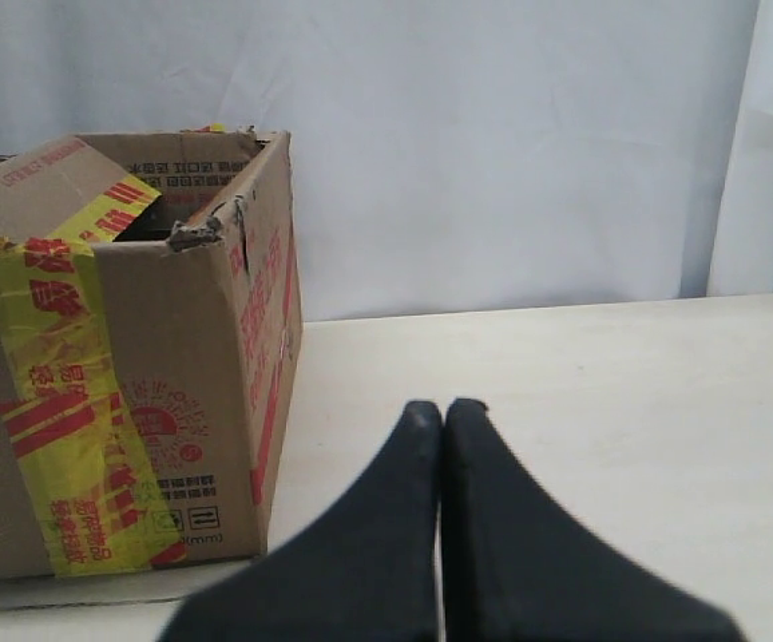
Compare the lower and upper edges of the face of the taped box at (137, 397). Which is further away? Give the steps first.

Normal (right, down, forward): [0.11, 0.45, -0.89]
Result: lower

